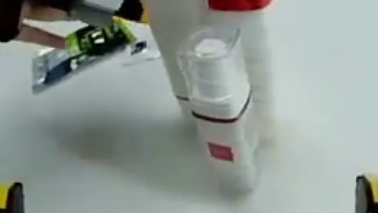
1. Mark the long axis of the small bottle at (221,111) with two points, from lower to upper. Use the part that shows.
(239,194) and (202,29)
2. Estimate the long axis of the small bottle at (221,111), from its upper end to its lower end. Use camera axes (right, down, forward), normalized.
[0.23, 0.76, 0.60]
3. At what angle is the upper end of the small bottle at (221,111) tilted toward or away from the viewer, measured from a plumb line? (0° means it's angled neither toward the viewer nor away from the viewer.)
6 degrees away
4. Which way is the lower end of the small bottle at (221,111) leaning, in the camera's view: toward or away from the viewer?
Away
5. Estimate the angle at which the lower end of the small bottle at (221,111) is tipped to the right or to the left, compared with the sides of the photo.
13 degrees right
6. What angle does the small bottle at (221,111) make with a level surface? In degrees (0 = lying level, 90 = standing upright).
84 degrees
